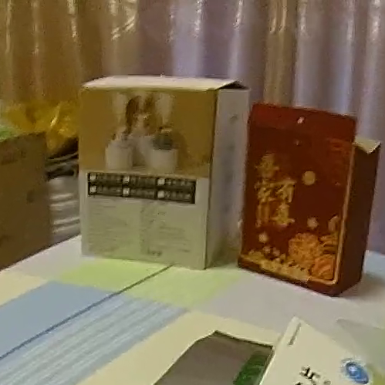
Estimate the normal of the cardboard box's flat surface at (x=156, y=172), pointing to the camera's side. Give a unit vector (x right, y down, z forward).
[-0.31, 0.18, -0.94]
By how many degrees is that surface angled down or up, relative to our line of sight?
9° down
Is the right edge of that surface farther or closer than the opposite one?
closer
